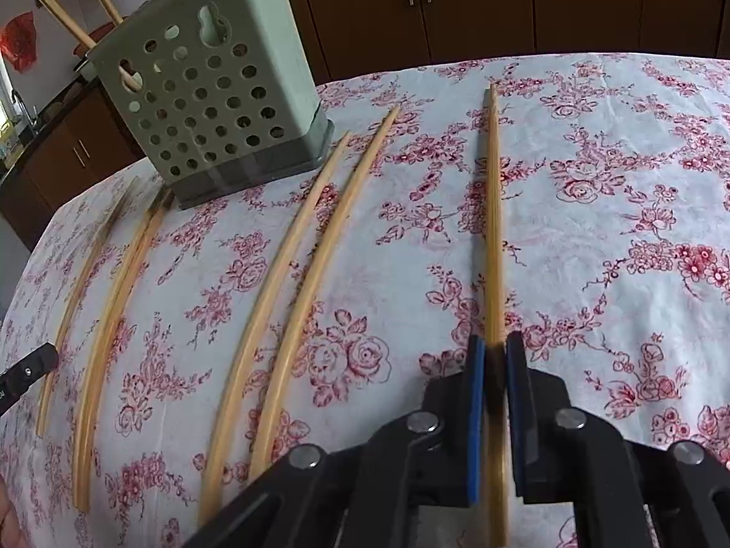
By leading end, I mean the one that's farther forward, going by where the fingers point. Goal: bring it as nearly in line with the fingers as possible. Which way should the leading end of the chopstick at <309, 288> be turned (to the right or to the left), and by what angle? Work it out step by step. Ends: upper <396, 104>; lower <253, 481>
Axis, lower to upper (right, down, forward): (0.26, -0.80, 0.54)
Fingers: (0.32, -0.30, 0.90)
Result: Turn it to the left by 4 degrees
